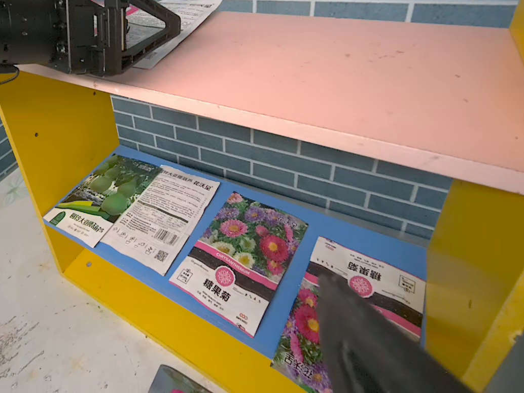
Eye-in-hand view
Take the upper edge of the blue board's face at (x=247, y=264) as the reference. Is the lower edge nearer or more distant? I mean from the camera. Nearer.
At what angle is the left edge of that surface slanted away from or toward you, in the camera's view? Toward by 5 deg.
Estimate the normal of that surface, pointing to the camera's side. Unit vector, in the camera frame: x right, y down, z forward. [0.08, -0.71, -0.70]
